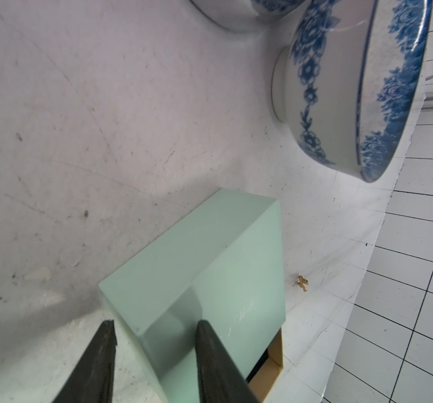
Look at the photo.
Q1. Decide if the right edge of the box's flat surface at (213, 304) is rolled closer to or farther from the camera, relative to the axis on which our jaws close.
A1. farther

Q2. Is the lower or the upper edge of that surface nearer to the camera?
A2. upper

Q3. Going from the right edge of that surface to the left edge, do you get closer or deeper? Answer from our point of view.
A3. closer

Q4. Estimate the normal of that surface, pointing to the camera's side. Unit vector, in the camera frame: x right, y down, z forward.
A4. [0.78, 0.17, -0.60]

